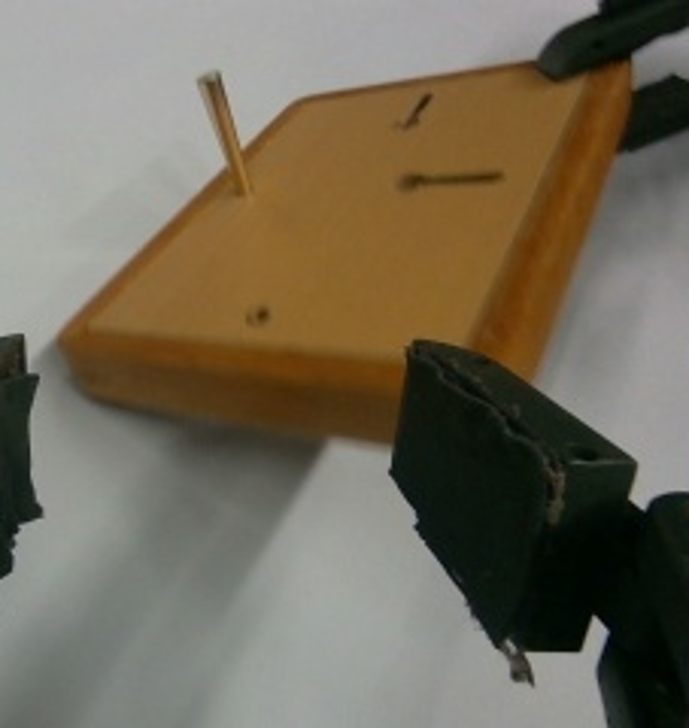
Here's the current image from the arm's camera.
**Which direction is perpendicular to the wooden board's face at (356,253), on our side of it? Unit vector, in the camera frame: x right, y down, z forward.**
x=-0.16, y=-0.75, z=-0.64

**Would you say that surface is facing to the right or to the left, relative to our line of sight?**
to the left

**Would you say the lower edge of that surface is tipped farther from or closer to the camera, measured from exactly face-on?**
closer to the camera

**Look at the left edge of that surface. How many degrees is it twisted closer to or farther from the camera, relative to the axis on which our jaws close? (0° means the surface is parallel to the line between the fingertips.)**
farther from the camera by 19 degrees

